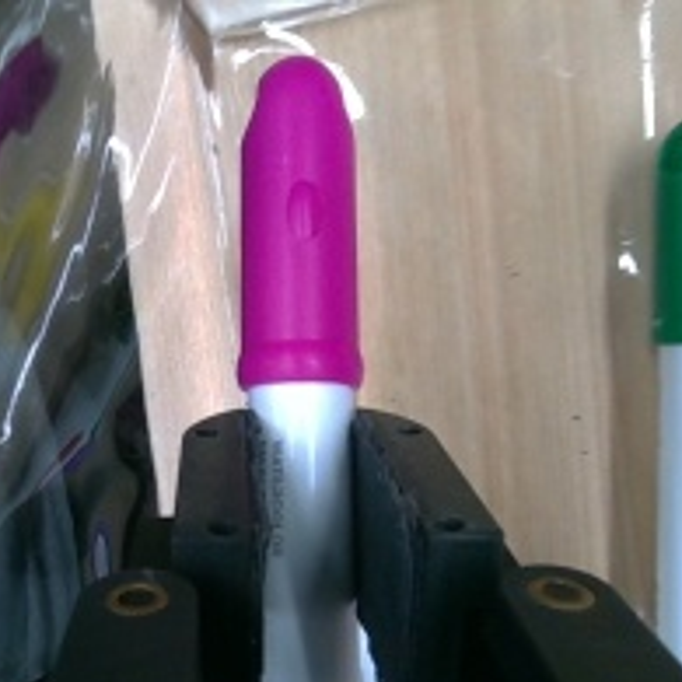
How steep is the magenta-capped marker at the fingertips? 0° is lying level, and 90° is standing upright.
10°.

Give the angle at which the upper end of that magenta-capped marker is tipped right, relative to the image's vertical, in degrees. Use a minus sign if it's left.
-1

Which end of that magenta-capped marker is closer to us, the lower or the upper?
Lower.

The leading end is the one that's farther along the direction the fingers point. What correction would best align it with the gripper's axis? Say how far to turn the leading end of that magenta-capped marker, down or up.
Turn it down by 68°.

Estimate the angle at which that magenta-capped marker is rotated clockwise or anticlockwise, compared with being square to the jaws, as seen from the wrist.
Anticlockwise by 1°.

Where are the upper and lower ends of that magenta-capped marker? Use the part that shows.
(296, 57) and (302, 387)

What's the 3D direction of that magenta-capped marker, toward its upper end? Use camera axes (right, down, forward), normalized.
[-0.03, -0.98, 0.18]

